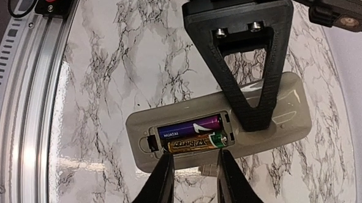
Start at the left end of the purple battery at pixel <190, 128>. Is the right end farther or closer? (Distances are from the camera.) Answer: closer
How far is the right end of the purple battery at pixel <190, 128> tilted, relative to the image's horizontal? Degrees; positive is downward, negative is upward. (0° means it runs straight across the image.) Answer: -12
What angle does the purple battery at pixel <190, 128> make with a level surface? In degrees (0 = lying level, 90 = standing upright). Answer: 35 degrees
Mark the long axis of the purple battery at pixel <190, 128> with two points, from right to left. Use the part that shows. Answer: <221, 121> and <158, 134>
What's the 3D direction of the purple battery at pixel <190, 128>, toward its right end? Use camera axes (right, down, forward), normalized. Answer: x=0.94, y=-0.22, z=-0.26
